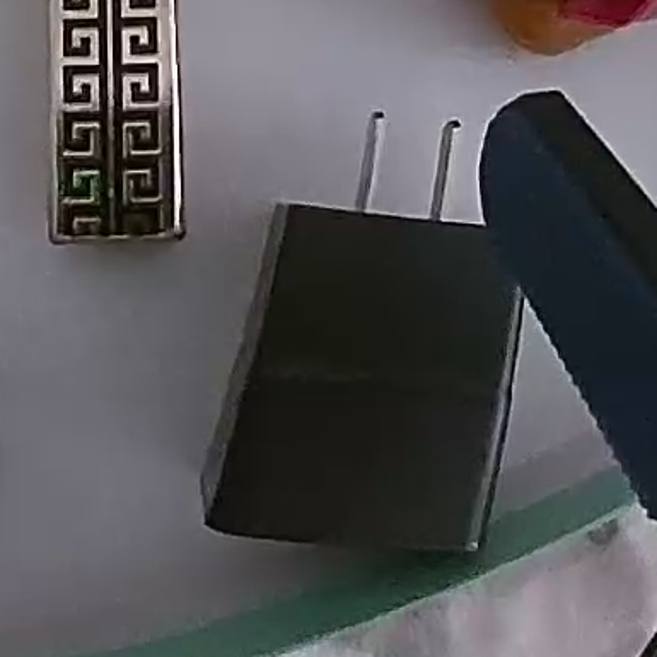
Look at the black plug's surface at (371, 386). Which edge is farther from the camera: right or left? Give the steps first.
Normal (right, down, forward): x=0.12, y=0.09, z=-0.99
Result: Right.
